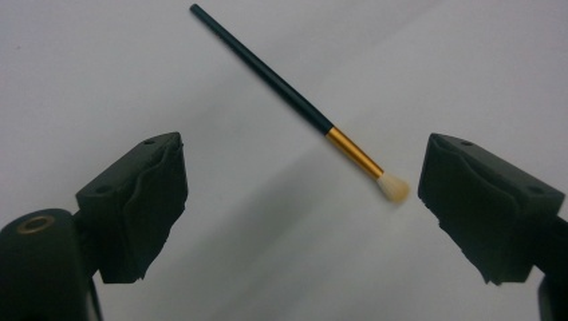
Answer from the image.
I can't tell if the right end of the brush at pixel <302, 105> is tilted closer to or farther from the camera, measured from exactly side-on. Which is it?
Closer.
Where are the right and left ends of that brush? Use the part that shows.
<404, 198> and <191, 6>
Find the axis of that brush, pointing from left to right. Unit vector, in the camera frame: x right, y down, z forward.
x=0.73, y=0.68, z=-0.09
